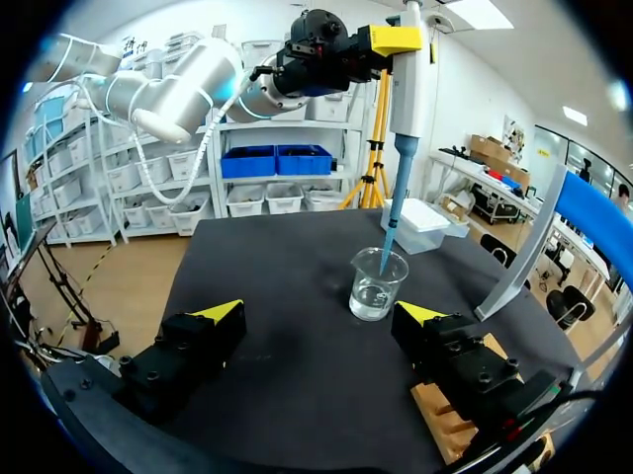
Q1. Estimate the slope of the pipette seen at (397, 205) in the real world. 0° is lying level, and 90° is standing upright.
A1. 88°

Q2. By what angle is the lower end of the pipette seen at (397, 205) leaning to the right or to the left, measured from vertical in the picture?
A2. Left by 12°

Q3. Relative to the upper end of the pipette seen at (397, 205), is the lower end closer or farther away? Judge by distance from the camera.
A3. Farther away

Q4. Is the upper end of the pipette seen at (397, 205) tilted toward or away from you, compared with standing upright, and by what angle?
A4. Toward by 2°

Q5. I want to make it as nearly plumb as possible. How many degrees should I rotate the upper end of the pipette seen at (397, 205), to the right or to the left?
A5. Turn it right by 1°

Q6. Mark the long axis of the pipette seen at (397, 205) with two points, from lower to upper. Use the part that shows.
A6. (380, 273) and (409, 136)

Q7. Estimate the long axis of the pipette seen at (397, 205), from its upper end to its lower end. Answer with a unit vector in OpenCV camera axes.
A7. [-0.02, 0.83, 0.56]

